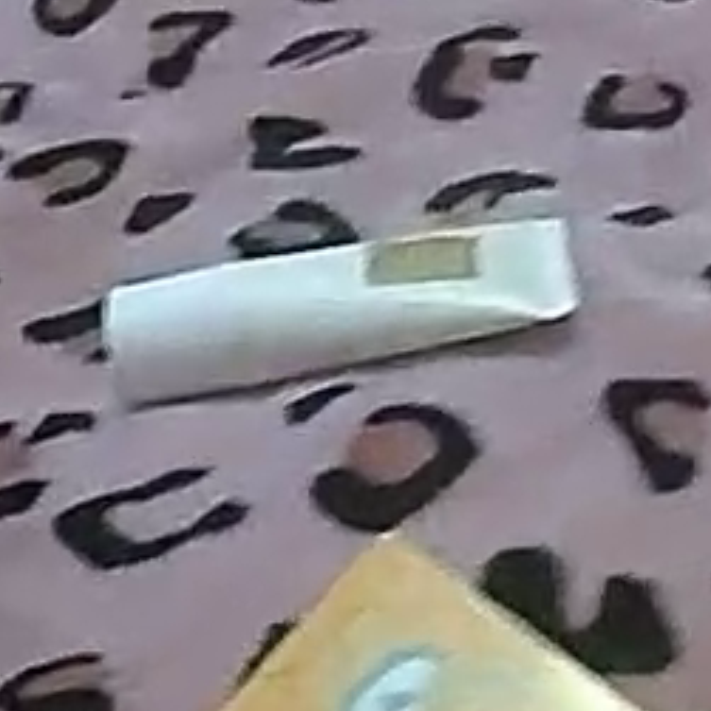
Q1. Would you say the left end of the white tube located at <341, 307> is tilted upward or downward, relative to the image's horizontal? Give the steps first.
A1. Ends: left <106, 351>; right <576, 266>
Result: downward

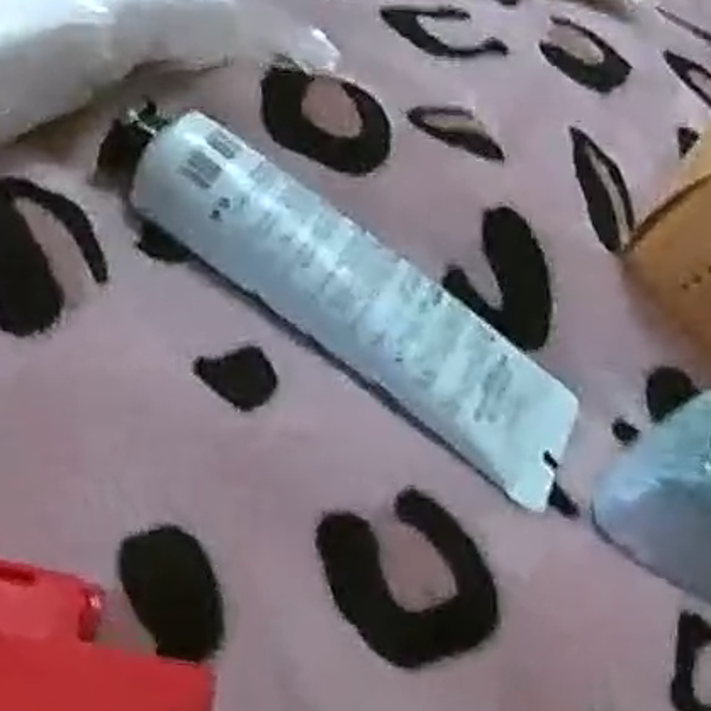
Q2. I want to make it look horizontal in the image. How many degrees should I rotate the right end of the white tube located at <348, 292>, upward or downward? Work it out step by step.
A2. Ends: right <568, 476>; left <116, 122>
Result: turn it 38 degrees upward

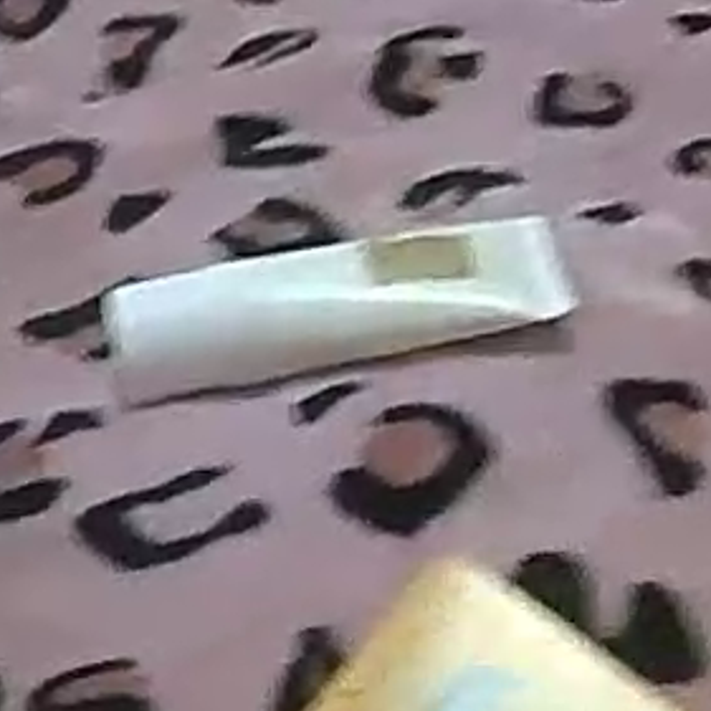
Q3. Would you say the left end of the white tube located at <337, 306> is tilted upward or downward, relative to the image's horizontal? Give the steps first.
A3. Ends: left <105, 349>; right <569, 268>
Result: downward

